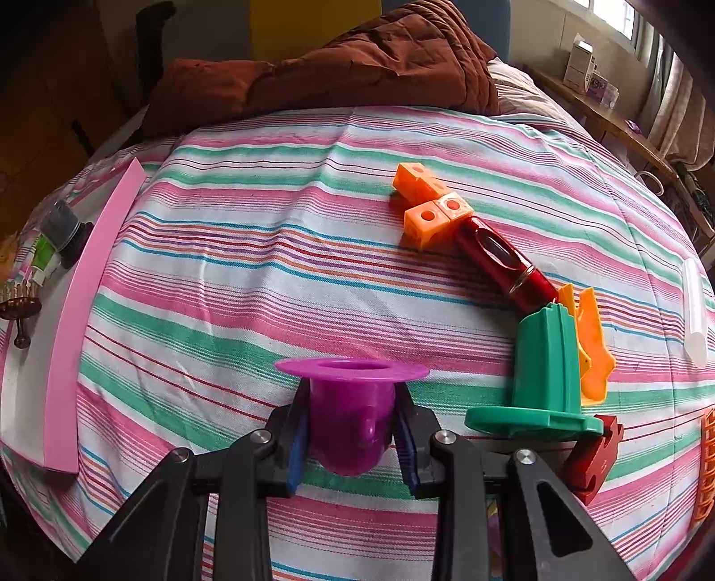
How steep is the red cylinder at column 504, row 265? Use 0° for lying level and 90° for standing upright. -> 2°
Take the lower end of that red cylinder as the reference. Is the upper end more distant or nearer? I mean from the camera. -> more distant
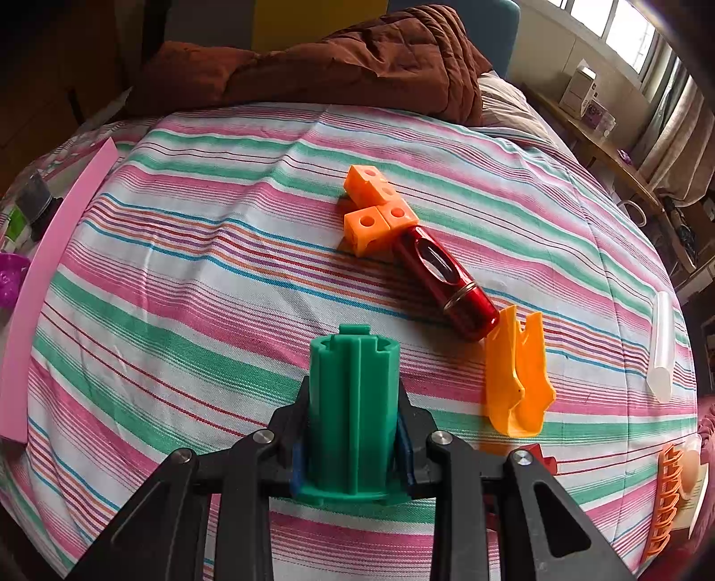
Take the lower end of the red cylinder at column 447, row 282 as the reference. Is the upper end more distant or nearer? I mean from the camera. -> more distant
